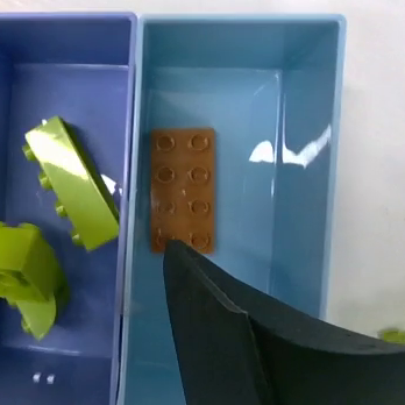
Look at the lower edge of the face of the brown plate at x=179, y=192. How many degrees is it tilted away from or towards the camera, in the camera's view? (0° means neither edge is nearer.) away by 2°
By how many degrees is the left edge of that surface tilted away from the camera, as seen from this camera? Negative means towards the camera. -6
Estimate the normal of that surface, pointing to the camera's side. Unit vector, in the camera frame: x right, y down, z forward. [0.15, 0.05, -0.99]
